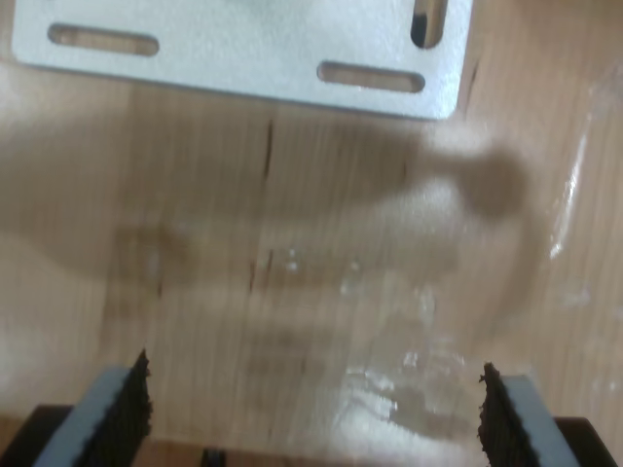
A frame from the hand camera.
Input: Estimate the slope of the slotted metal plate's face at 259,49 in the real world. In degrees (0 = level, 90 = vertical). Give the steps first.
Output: Normal (right, down, forward): (0.05, 0.19, -0.98)
Up: (0.05, 0.16, -0.99)
Result: 2°
